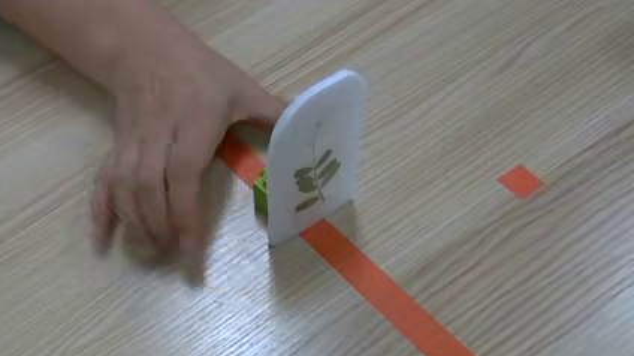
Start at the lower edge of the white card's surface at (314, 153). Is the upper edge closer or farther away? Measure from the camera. closer
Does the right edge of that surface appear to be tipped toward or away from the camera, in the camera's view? away from the camera
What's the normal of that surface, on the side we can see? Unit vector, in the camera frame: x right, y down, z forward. (0.66, 0.54, -0.53)
